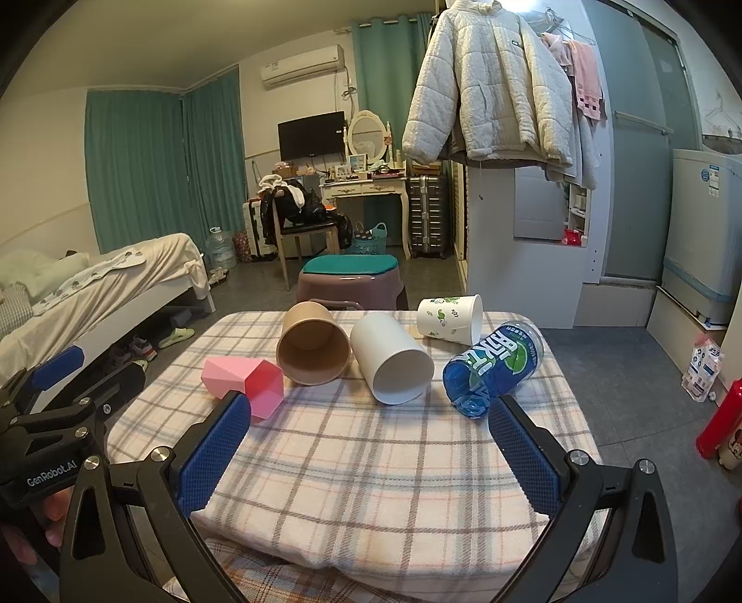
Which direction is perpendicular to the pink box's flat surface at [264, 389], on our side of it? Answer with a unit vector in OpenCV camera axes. (0.91, 0.03, -0.40)
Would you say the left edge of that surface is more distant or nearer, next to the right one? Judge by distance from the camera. Nearer.
